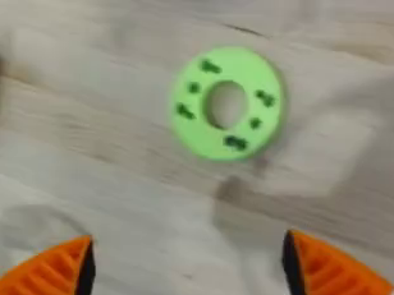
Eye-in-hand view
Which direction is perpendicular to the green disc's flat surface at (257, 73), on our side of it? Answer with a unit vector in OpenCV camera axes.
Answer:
[-0.26, 0.01, -0.97]
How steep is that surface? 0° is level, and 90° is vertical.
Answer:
1°.
